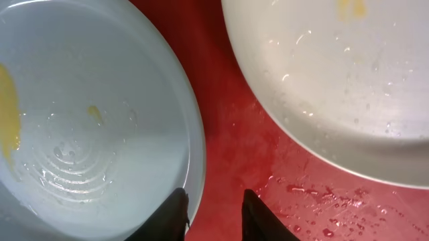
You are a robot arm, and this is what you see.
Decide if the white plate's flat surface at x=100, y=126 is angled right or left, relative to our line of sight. left
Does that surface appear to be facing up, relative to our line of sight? no
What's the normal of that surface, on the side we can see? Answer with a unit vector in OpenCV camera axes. [-0.13, 0.24, -0.96]
